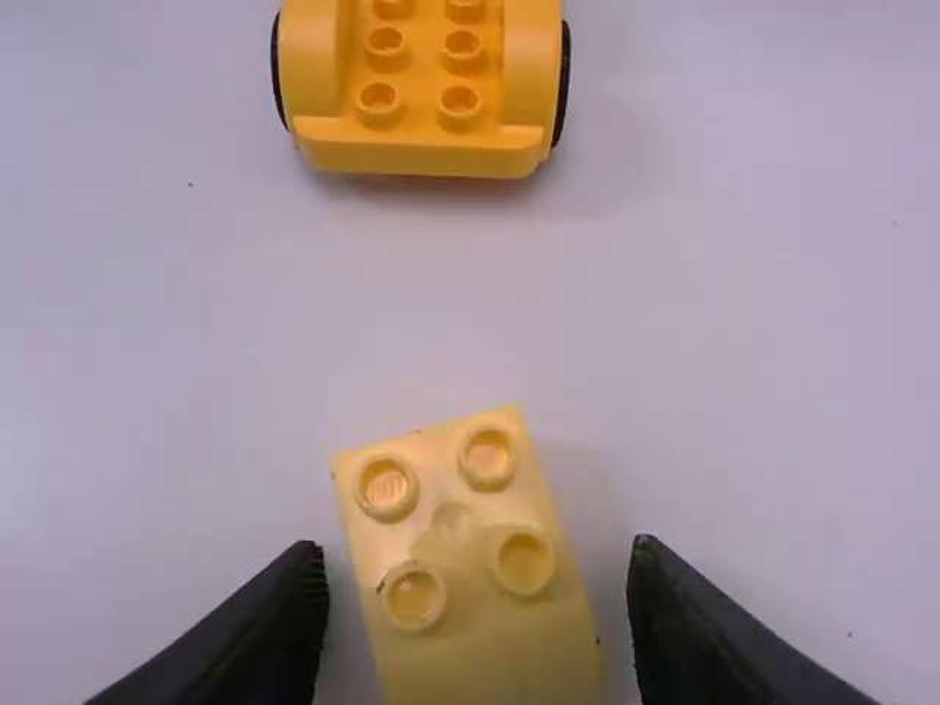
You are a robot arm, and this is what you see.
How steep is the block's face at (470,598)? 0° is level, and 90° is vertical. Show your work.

Normal (right, down, forward): [0.03, -0.34, -0.94]
Up: [0.03, -0.39, -0.92]
Result: 3°

